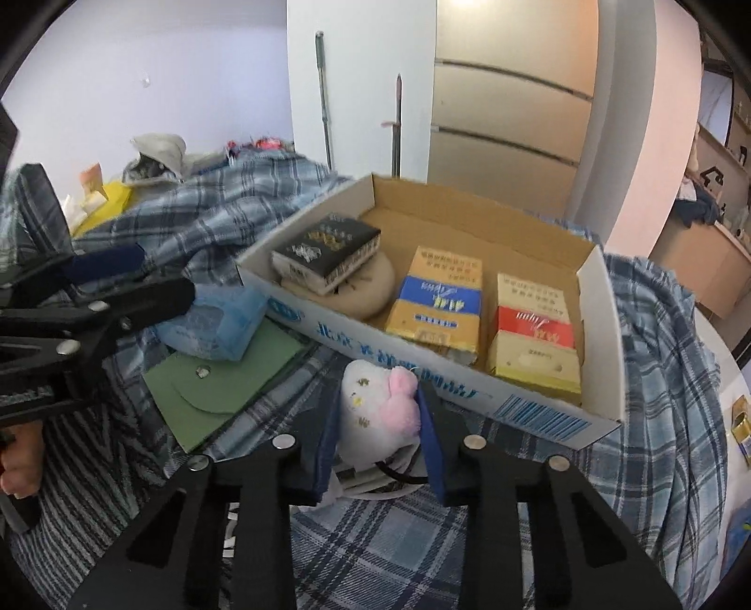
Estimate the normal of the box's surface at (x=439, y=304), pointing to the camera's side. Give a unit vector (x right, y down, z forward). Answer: (-0.05, -0.70, -0.72)
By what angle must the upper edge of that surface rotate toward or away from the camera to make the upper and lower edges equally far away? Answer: Turn it 44 degrees toward the camera.
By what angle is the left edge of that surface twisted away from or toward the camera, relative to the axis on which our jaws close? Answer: 3 degrees away from the camera.
